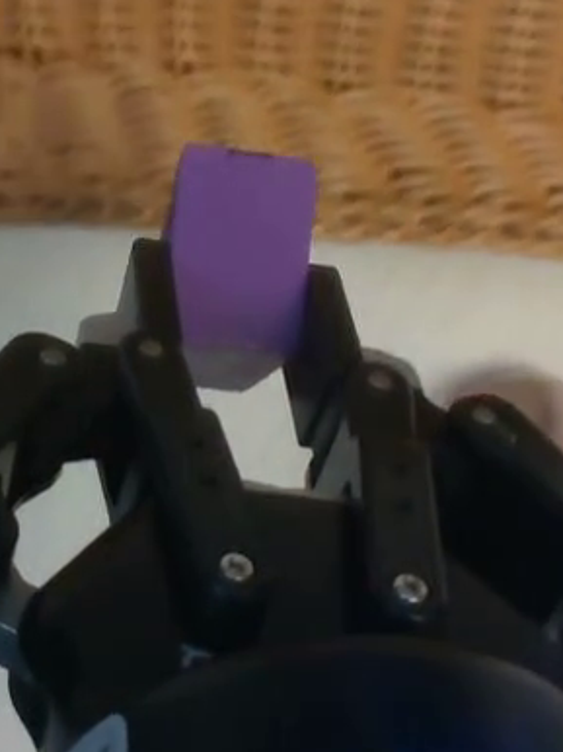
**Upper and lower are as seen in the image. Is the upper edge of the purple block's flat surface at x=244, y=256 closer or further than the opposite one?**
Further.

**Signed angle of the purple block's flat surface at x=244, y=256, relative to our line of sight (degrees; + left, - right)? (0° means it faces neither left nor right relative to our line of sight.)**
-13

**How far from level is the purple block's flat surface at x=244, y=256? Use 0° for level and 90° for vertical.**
44 degrees.

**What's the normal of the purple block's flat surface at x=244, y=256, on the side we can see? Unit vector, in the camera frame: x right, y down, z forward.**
[0.25, -0.23, -0.94]

